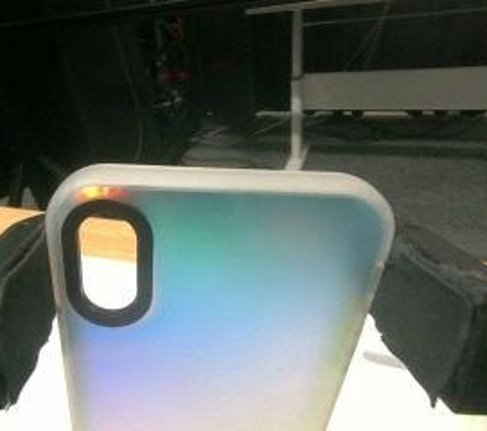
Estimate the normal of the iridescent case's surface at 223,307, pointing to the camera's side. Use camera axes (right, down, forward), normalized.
[0.17, 0.37, -0.91]
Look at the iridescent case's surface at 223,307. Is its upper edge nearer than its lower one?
Yes
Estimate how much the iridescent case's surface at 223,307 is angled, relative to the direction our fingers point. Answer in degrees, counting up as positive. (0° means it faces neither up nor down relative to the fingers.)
-4
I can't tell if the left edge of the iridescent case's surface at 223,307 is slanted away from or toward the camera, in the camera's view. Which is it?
Toward the camera
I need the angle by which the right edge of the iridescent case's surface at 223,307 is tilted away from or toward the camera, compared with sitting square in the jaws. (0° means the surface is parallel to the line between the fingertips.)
0 degrees
